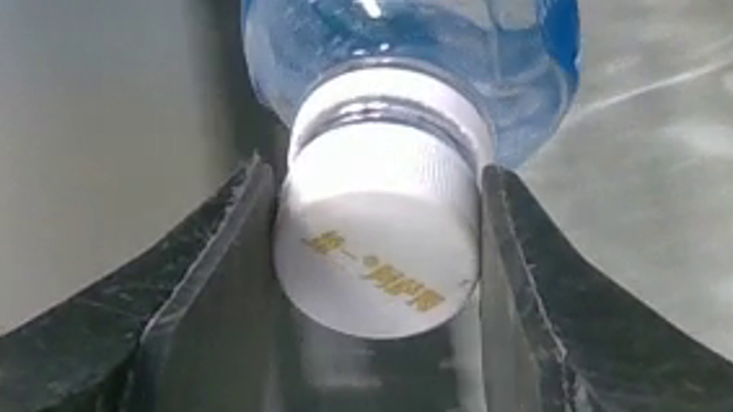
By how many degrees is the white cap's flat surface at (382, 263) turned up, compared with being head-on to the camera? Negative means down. -41
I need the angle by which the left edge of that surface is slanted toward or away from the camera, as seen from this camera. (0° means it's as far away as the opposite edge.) 5° away
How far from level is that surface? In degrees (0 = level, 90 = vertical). 42°
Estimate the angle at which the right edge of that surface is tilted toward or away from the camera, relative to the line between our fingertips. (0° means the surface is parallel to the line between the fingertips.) 2° toward
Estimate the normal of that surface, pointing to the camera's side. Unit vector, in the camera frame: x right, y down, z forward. [-0.08, 0.61, -0.79]
